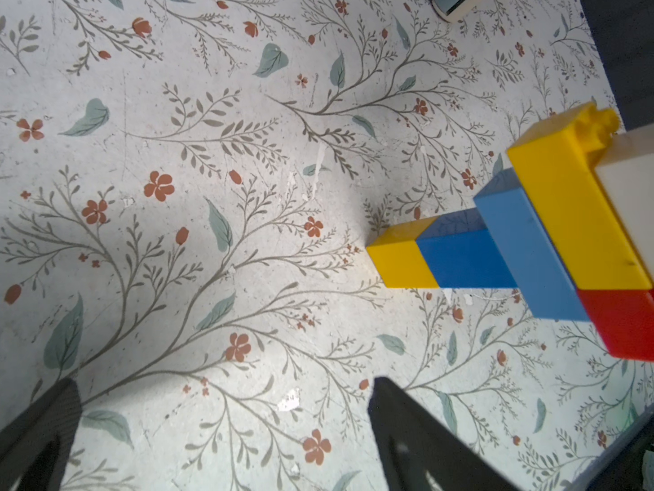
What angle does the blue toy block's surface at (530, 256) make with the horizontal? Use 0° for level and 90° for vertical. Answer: 90 degrees
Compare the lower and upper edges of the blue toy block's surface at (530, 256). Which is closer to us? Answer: upper
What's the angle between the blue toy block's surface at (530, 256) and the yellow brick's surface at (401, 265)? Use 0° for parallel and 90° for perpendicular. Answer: 4 degrees
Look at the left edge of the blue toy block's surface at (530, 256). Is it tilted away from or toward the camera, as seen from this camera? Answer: away
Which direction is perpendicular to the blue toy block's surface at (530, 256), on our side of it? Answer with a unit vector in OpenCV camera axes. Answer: x=-0.62, y=0.50, z=-0.60
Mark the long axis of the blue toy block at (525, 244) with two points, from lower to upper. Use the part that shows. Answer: (565, 323) and (491, 175)
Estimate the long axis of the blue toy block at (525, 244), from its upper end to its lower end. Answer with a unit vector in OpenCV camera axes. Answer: x=0.45, y=0.86, z=0.25
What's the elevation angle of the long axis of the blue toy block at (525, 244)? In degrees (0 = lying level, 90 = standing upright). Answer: 1 degree
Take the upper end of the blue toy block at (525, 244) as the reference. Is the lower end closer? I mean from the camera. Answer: no
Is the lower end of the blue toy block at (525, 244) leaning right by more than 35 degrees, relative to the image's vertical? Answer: no
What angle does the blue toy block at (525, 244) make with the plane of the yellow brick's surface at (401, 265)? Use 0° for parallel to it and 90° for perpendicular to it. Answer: 2 degrees
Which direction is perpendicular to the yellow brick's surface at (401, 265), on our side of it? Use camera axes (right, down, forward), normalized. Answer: x=-0.56, y=0.52, z=-0.64
